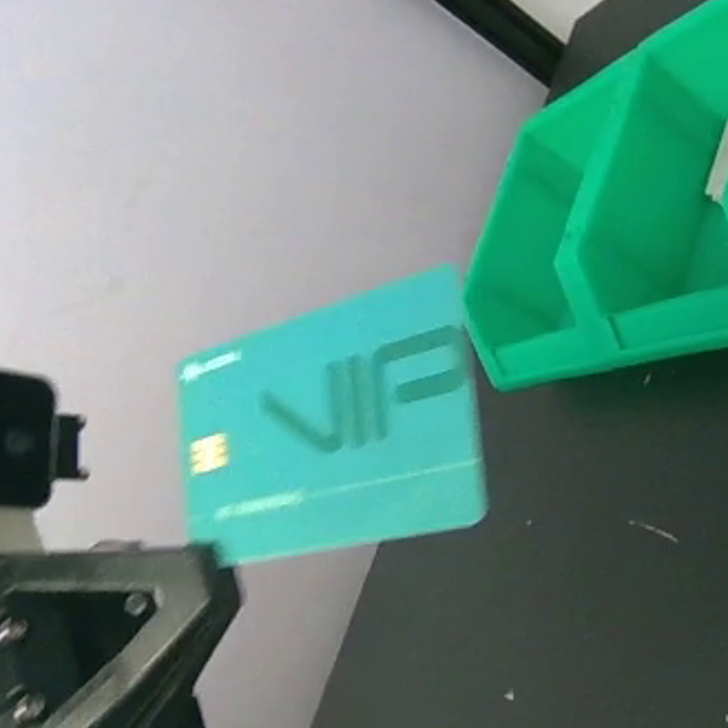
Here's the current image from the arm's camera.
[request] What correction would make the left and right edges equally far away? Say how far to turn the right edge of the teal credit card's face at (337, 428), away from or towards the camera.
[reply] turn it 38° away from the camera
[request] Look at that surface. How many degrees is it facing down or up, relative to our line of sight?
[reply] 7° up
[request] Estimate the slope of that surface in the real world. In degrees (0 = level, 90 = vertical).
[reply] 36°
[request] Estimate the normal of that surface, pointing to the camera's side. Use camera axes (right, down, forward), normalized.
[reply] (-0.58, -0.16, -0.80)
